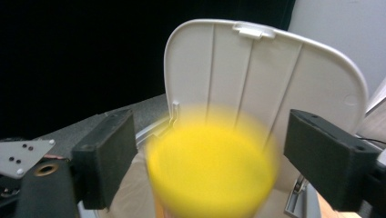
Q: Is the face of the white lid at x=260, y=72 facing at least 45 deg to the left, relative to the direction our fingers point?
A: no
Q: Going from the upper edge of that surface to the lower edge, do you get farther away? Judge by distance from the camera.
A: yes
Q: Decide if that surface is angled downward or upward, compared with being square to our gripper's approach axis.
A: downward
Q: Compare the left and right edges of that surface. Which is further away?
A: the left edge
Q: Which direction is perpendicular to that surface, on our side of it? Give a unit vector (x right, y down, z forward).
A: x=-0.57, y=0.48, z=-0.67
